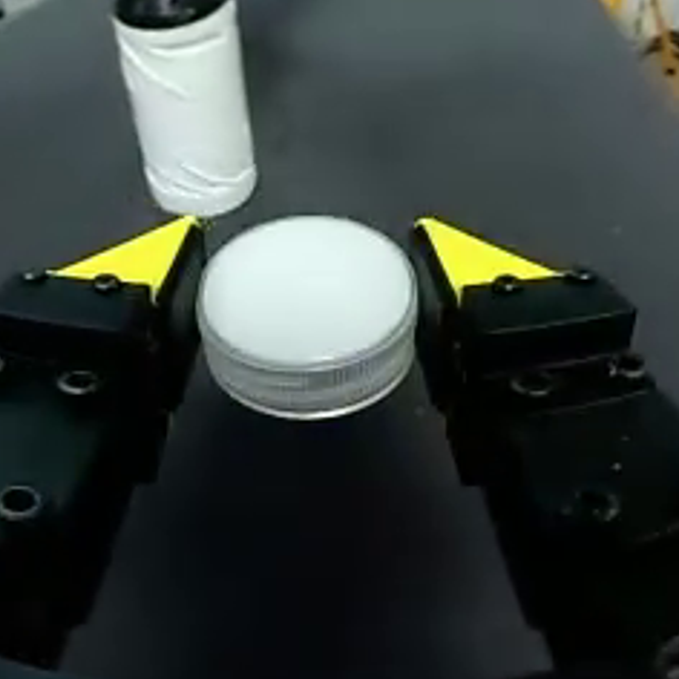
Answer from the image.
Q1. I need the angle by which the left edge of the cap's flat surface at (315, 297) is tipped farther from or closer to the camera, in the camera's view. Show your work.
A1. Normal (right, down, forward): x=0.03, y=-0.60, z=-0.80
Result: 0°

